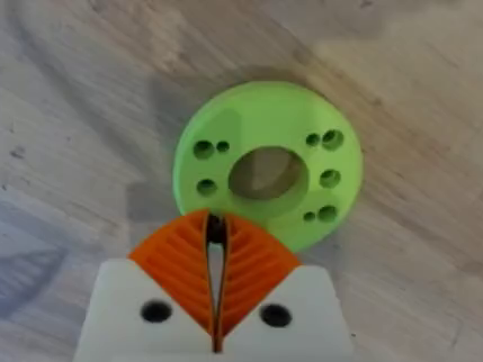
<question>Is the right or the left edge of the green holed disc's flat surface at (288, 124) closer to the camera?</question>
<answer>Left</answer>
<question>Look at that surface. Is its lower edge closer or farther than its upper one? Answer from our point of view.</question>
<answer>Farther</answer>
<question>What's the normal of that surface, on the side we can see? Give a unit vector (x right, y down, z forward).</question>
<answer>(0.09, 0.43, -0.90)</answer>
